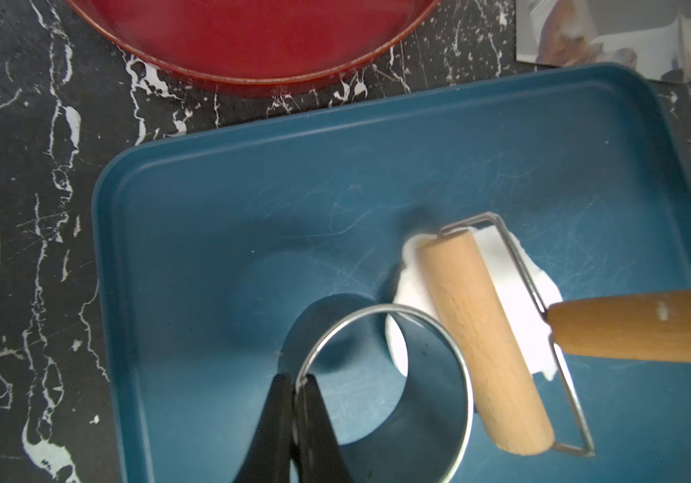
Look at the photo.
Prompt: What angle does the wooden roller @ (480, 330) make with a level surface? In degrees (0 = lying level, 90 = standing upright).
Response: 2°

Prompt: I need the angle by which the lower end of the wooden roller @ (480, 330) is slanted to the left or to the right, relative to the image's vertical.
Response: Right by 21°

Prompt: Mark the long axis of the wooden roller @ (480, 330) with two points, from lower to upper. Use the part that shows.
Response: (529, 455) and (444, 236)

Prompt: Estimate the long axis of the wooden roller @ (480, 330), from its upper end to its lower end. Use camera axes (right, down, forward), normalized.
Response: [0.33, 0.94, -0.06]

